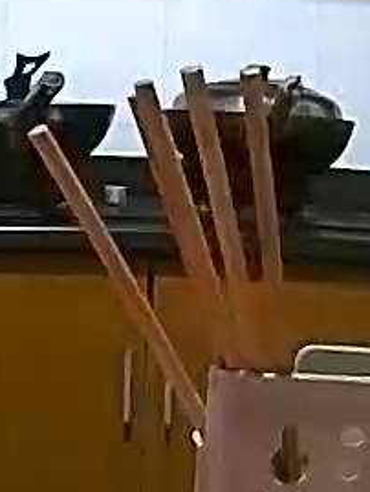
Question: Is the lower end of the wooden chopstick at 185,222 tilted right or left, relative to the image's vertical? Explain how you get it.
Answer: Ends: lower 233,361; upper 135,84
Result: right

